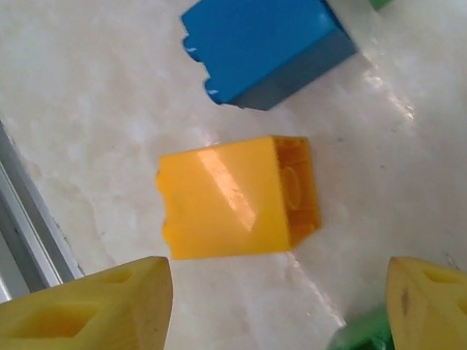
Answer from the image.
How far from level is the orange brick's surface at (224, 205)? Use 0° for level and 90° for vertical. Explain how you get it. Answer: Normal (right, down, forward): (-0.48, 0.08, -0.88)
Up: (-0.45, 0.07, -0.89)
Result: 2 deg
